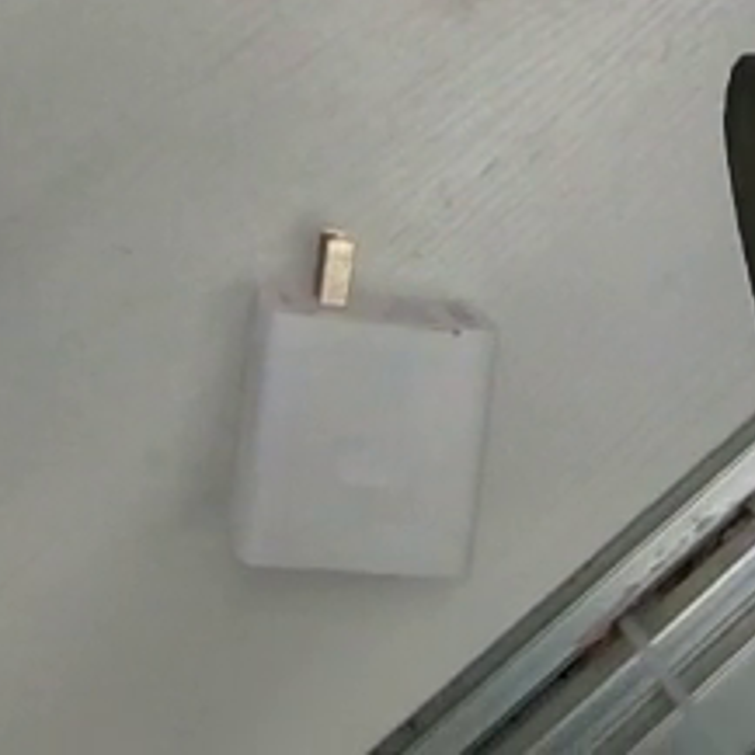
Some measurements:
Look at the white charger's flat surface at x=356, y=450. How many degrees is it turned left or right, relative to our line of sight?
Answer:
Right by 8°
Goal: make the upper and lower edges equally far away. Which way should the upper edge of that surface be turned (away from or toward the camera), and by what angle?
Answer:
Turn it away from the camera by 18°
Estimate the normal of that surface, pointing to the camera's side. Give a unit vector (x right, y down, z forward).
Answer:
(0.15, 0.25, -0.96)
